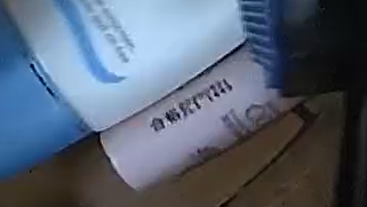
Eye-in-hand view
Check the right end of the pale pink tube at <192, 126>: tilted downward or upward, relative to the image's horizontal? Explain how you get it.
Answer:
Ends: right <267, 76>; left <113, 171>
Result: up
